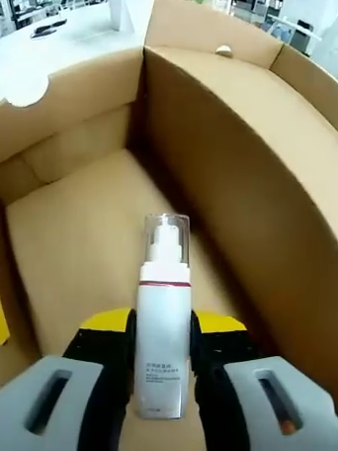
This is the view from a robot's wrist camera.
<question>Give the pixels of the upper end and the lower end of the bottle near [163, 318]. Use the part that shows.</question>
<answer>[166, 213] and [158, 419]</answer>
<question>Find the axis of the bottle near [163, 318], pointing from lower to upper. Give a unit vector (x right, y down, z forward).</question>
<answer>(0.01, -0.87, 0.49)</answer>
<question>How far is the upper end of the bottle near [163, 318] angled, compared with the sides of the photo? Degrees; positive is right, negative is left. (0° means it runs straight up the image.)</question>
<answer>2</answer>
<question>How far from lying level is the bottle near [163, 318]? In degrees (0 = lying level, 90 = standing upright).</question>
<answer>8°</answer>
